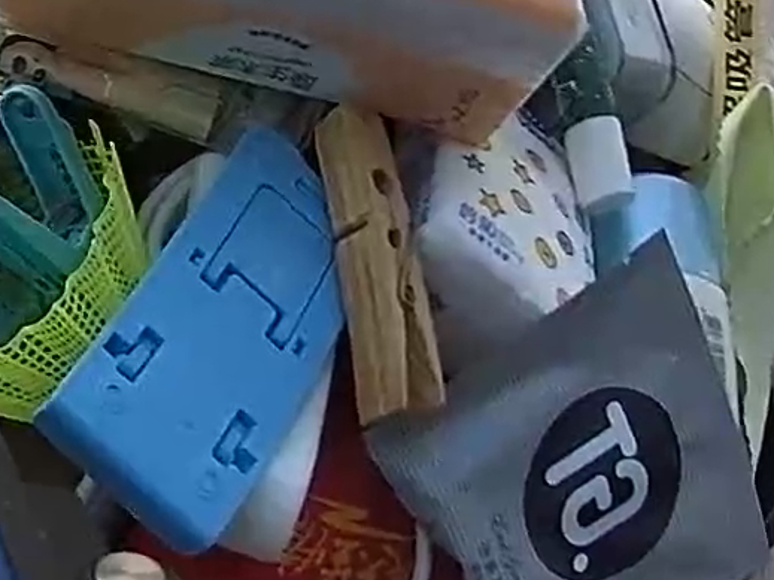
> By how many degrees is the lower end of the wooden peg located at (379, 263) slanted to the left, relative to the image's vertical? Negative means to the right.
-10
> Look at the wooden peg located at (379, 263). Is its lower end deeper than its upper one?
No.
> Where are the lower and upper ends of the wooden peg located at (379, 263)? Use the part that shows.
(400, 423) and (346, 106)
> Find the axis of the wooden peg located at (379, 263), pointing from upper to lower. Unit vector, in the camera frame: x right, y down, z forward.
x=0.18, y=0.95, z=-0.26
